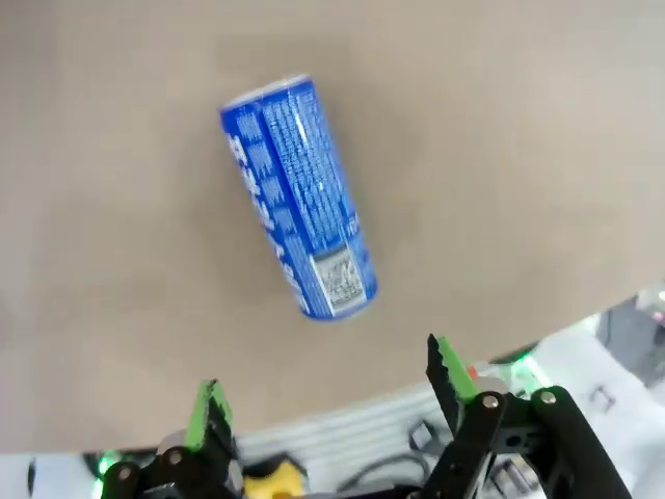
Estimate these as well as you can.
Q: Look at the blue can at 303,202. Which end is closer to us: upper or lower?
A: the upper end
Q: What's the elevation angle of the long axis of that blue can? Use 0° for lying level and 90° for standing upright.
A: 1°
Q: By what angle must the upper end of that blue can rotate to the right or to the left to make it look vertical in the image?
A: turn it 19° to the right
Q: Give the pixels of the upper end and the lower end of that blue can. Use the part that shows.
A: 264,85 and 343,317
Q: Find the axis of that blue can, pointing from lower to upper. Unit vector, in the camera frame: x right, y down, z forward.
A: [-0.27, -0.84, -0.46]
